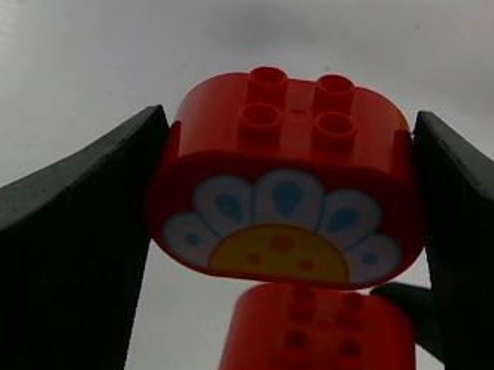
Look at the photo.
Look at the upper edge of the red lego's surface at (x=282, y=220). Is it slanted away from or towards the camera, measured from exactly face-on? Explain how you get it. Normal (right, down, forward): (-0.12, 0.69, -0.71)
Result: towards
